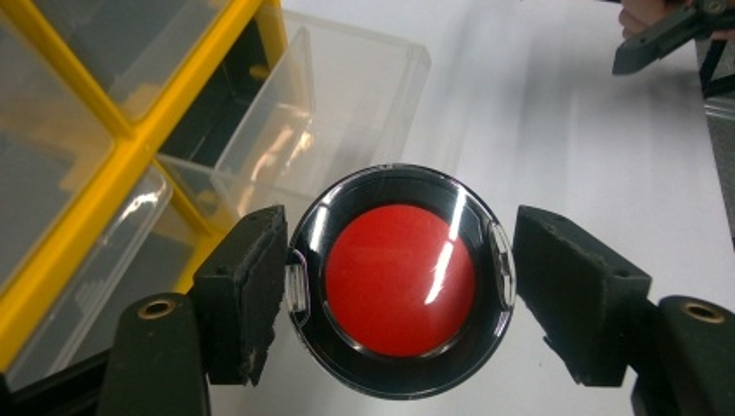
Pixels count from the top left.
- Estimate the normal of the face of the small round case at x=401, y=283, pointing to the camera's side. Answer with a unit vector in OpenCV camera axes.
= x=0.02, y=-0.24, z=-0.97
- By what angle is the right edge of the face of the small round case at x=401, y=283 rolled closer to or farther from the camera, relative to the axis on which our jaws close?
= farther from the camera by 1 deg
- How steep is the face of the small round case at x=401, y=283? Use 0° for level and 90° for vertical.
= 14 deg
